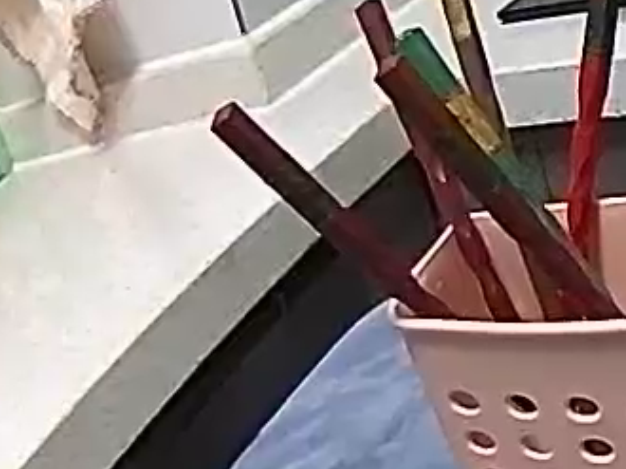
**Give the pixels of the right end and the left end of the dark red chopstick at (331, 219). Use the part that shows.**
(449, 328) and (217, 108)

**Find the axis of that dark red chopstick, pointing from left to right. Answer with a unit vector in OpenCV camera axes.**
x=0.69, y=0.60, z=0.41

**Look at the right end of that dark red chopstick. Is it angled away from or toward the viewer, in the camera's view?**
away from the viewer

